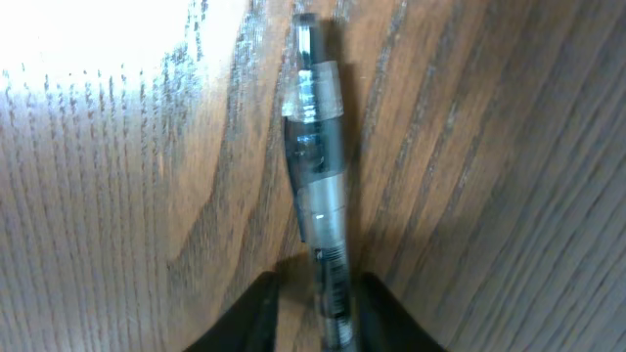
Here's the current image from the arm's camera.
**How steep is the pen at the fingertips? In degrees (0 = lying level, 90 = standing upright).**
3 degrees

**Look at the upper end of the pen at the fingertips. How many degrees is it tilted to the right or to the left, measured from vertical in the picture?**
5 degrees left

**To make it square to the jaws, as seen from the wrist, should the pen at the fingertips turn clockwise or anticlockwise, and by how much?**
turn it 6 degrees clockwise

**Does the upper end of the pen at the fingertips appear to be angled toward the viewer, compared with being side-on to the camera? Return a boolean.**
true

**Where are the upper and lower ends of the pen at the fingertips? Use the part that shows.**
304,13 and 336,351

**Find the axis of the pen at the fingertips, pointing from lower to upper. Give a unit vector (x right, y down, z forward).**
[-0.10, -0.93, -0.34]

